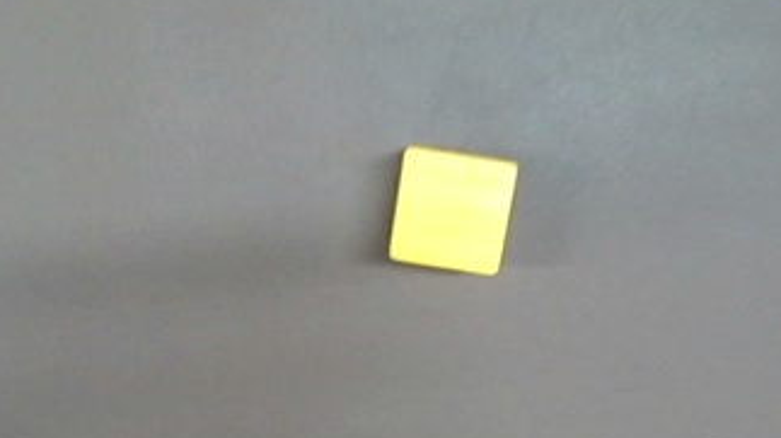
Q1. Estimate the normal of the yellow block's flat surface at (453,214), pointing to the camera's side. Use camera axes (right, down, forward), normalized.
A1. x=-0.04, y=0.05, z=-1.00

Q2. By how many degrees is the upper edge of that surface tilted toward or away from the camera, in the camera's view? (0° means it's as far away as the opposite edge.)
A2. toward by 2°

